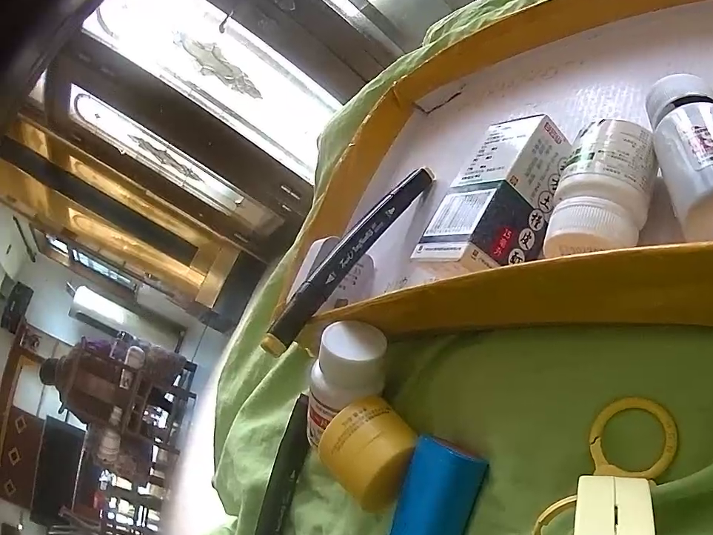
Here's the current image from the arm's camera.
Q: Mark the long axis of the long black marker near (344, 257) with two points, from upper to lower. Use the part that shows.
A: (430, 171) and (269, 353)
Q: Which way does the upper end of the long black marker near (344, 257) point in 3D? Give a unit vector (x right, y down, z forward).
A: (0.56, -0.66, 0.50)
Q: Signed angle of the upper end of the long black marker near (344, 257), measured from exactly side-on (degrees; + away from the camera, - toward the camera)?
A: 32
